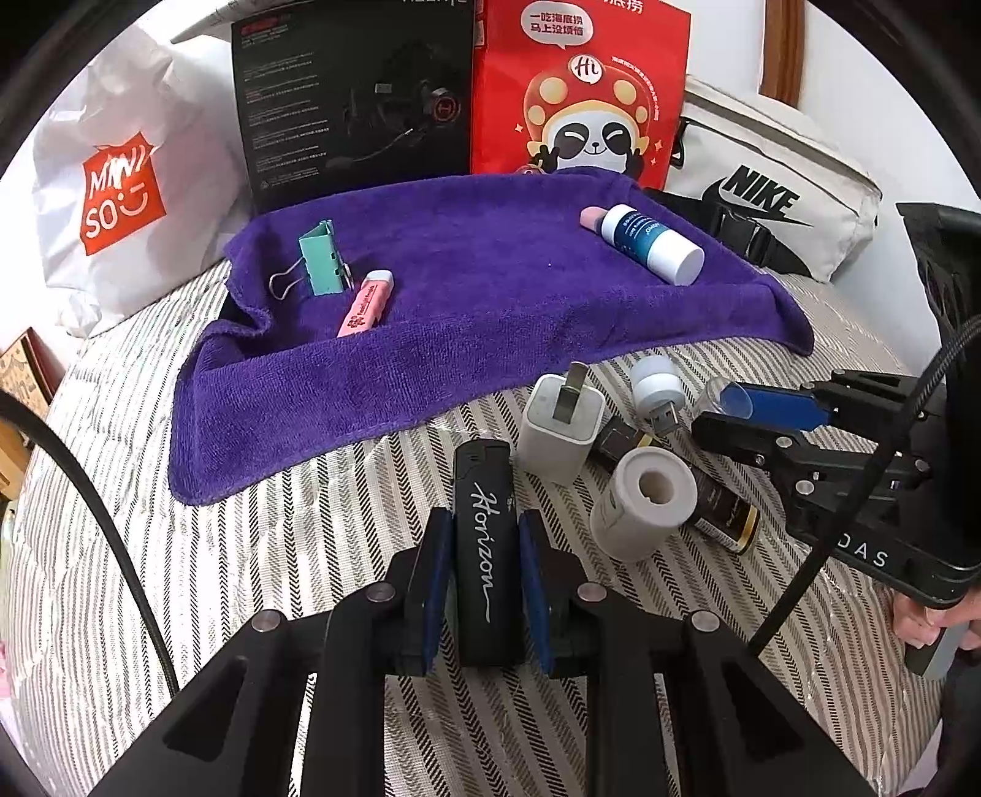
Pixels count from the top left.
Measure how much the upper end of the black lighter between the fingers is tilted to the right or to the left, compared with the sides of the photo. Left by 3 degrees
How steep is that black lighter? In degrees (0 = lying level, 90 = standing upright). 4 degrees
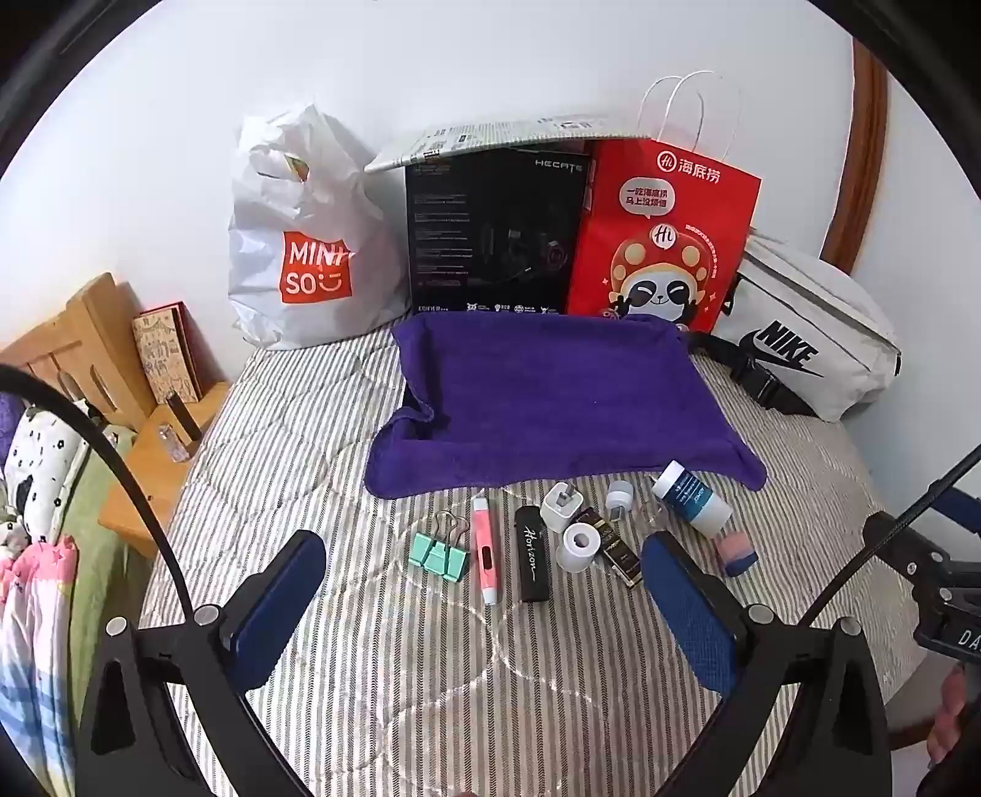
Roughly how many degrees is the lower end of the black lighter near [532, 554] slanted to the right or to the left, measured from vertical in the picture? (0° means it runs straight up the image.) Right by 5 degrees
